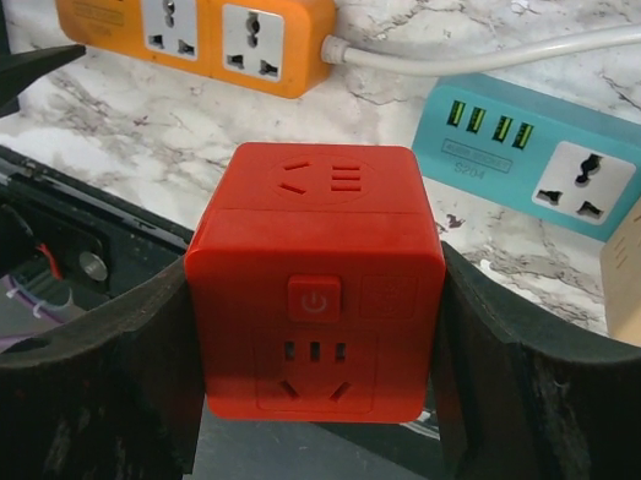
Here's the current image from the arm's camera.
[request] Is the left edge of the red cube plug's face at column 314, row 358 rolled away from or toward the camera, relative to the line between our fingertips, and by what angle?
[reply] 0°.
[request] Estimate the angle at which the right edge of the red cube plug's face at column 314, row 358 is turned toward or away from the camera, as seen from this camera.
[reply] Toward by 5°.
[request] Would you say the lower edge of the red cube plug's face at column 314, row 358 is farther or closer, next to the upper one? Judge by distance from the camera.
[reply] Farther.
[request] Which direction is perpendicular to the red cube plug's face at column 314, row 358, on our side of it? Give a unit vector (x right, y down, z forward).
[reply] (-0.05, 0.50, -0.86)
